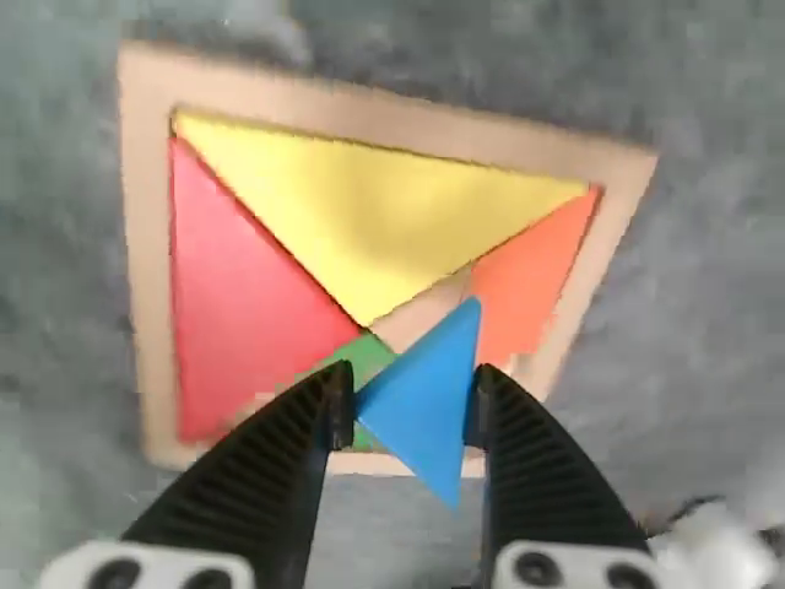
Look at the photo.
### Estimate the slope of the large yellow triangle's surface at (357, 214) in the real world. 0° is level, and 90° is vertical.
3 degrees

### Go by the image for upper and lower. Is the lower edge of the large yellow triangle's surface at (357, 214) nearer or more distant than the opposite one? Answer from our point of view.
more distant

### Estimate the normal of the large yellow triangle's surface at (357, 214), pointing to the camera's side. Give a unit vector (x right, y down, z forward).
(0.03, 0.57, -0.82)

